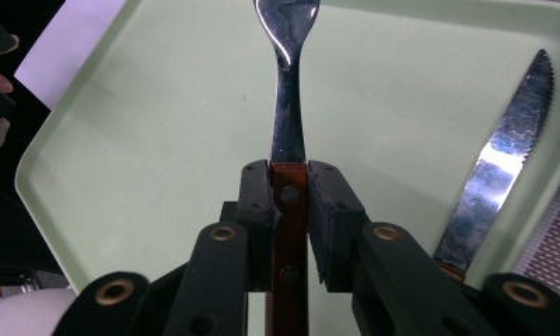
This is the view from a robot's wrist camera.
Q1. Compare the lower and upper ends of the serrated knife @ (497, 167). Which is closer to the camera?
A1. Lower

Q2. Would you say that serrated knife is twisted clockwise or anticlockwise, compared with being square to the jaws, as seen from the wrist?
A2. Clockwise

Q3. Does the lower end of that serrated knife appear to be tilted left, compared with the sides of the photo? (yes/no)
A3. Yes

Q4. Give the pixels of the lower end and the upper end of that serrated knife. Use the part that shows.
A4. (448, 265) and (557, 51)

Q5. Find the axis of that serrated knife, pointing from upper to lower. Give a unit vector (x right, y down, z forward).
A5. (-0.49, 0.86, -0.11)

